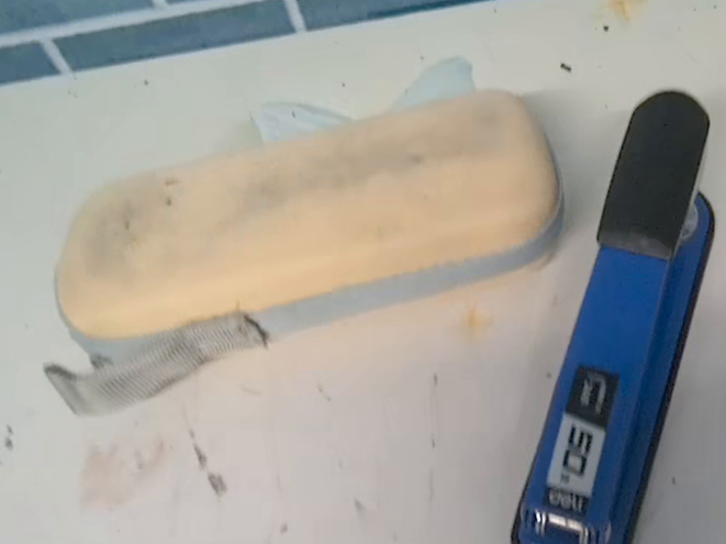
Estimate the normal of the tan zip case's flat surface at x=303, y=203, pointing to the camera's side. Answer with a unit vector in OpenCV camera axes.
[-0.25, -0.61, -0.75]
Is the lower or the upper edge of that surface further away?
the upper edge
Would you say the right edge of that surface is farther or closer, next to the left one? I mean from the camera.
closer
